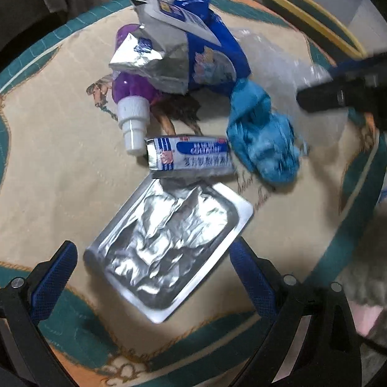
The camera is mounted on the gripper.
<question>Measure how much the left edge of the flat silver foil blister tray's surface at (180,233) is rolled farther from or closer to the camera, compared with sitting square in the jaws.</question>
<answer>5° farther.</answer>
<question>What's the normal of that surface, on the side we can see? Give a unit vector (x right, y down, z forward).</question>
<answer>x=0.11, y=-0.24, z=-0.96</answer>
